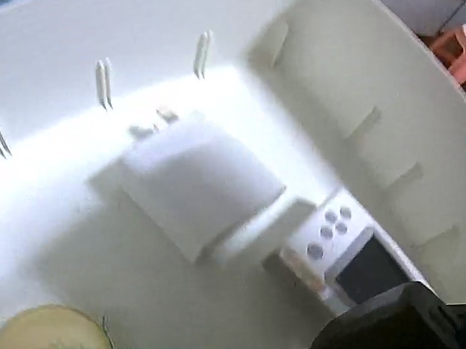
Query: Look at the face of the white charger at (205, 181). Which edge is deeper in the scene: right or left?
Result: Right
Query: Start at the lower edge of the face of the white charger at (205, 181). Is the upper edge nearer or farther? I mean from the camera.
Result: Farther
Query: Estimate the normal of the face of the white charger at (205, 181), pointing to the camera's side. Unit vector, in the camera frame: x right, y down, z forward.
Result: [0.26, -0.49, -0.83]
